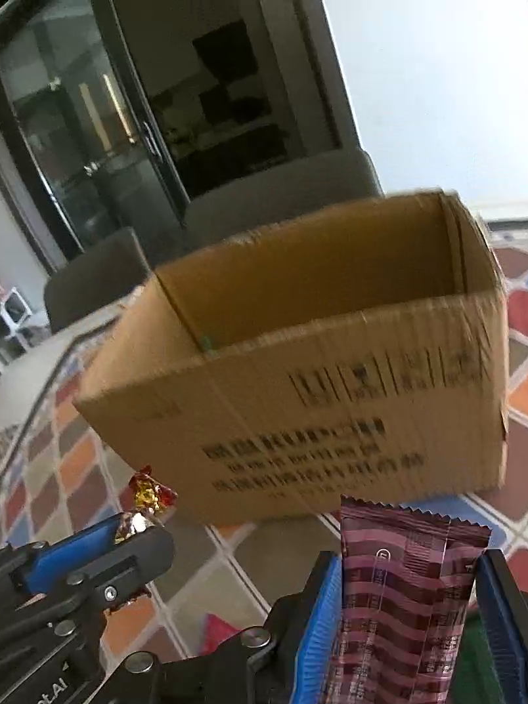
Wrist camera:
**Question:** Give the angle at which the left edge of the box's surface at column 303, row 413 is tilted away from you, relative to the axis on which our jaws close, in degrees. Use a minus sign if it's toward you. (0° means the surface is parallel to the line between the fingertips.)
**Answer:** -4

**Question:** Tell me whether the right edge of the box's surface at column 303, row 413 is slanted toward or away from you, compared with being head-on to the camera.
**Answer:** toward

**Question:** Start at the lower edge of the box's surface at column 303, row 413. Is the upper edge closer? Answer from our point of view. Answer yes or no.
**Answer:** yes

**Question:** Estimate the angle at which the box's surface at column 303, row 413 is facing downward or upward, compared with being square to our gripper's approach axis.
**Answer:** down by 40°

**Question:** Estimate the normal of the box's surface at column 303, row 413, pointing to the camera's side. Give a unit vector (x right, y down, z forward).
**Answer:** (-0.18, 0.65, -0.74)

